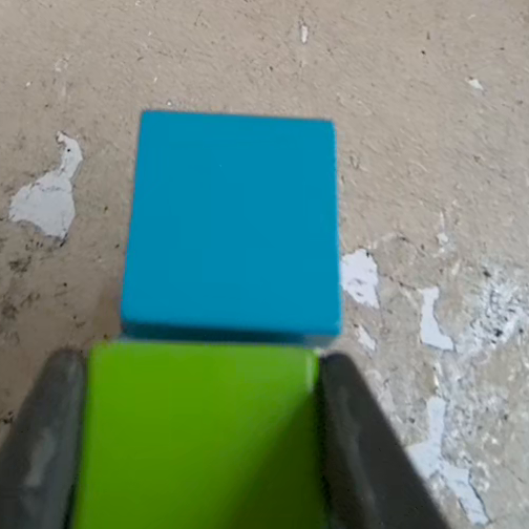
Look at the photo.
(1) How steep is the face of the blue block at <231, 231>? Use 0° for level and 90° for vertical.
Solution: 1°
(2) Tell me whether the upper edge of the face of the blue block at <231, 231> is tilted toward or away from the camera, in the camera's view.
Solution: away from the camera
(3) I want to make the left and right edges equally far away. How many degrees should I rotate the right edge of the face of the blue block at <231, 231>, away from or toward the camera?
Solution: turn it 2° toward the camera
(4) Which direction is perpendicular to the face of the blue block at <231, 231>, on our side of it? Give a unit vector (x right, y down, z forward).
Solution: [0.08, -0.23, -0.97]
